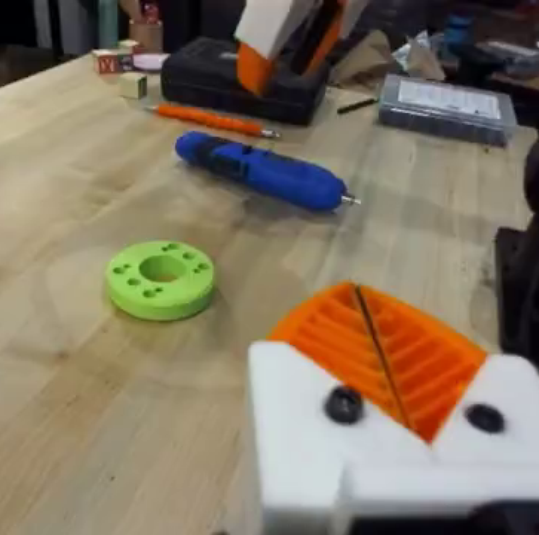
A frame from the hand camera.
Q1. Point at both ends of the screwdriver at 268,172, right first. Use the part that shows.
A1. 359,204 and 177,141

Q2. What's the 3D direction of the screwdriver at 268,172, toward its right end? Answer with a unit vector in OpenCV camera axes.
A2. [0.85, 0.37, -0.38]

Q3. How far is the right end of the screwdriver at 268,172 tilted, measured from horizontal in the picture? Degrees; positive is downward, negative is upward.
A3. 19

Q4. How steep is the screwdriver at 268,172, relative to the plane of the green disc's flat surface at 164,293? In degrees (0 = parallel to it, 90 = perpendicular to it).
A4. 2 degrees

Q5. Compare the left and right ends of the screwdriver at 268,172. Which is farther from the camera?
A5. the left end

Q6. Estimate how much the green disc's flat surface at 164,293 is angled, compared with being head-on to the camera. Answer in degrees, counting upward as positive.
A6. 51

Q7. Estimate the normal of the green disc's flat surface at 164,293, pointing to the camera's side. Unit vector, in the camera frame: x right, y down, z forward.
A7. [0.13, -0.80, -0.58]

